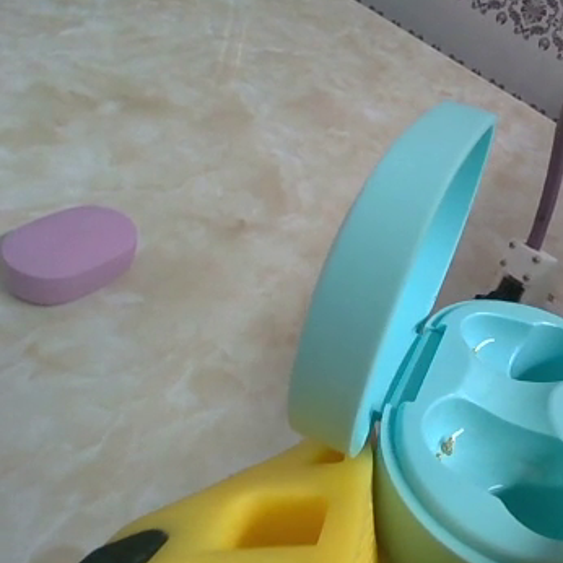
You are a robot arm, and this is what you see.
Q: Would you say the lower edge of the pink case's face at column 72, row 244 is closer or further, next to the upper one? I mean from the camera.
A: closer
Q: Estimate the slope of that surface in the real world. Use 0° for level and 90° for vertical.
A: 1°
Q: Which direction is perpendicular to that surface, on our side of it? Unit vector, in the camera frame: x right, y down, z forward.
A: x=0.18, y=-0.66, z=-0.73
